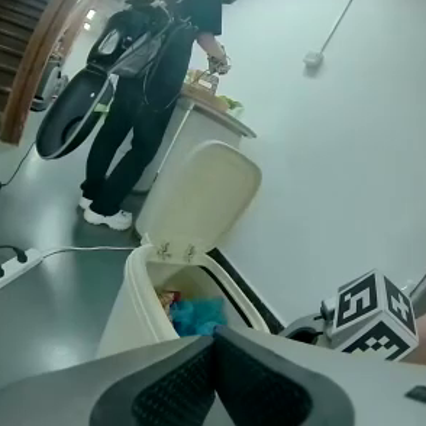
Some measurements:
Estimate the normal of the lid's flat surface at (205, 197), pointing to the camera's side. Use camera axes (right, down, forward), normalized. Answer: (0.36, 0.57, -0.73)
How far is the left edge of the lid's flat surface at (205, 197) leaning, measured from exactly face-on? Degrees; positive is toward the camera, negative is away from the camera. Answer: 23
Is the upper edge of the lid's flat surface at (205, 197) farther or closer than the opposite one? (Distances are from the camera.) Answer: closer
